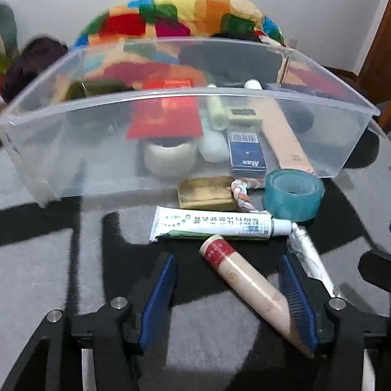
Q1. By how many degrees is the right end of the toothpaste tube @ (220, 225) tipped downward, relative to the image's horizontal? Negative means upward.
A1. 2

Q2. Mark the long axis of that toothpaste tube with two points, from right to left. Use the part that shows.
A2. (291, 226) and (150, 221)

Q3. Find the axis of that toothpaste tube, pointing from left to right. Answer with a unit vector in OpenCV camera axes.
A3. (0.99, 0.04, -0.11)

